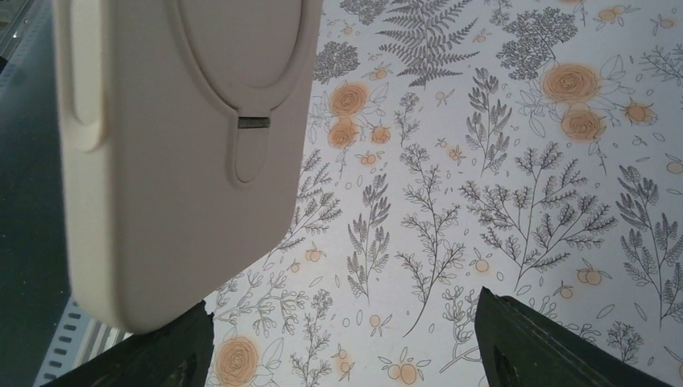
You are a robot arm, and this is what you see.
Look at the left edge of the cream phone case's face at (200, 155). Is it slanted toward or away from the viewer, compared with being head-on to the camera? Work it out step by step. Normal (right, down, forward): [0.92, 0.24, -0.30]
Result: Toward.
